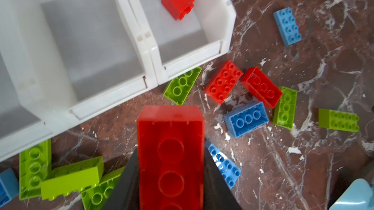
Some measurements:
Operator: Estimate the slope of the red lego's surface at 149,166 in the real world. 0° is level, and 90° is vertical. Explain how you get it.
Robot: Normal (right, down, forward): [0.07, 0.29, -0.95]
Up: [0.28, 0.11, -0.95]
Result: 16 degrees
